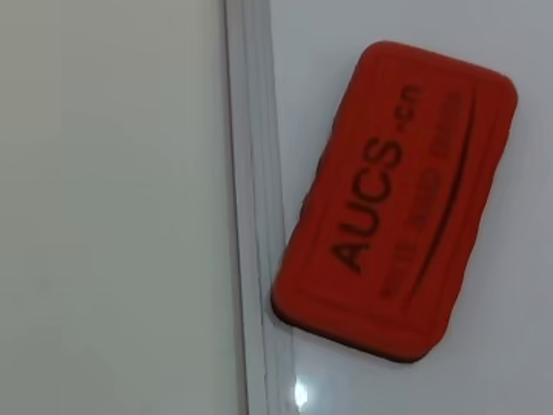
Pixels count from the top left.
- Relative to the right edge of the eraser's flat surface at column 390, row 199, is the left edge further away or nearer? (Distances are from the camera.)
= nearer
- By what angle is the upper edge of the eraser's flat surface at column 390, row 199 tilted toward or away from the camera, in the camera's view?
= away by 22 deg
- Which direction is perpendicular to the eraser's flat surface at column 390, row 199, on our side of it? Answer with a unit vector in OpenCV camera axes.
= (0.10, -0.36, -0.93)
